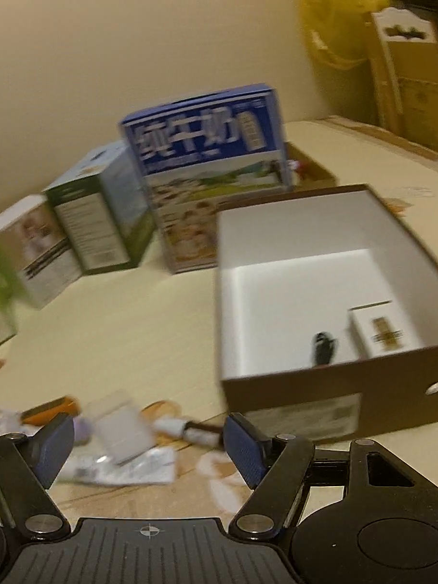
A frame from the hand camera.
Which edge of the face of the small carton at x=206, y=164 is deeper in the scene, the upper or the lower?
lower

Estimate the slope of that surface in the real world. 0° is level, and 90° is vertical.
89°

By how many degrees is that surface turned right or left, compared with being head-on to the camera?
left by 1°

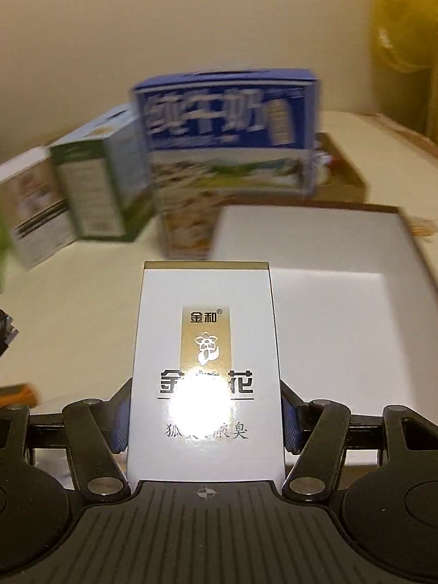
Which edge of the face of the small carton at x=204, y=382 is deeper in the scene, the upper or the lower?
upper

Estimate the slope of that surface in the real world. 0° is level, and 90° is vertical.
13°

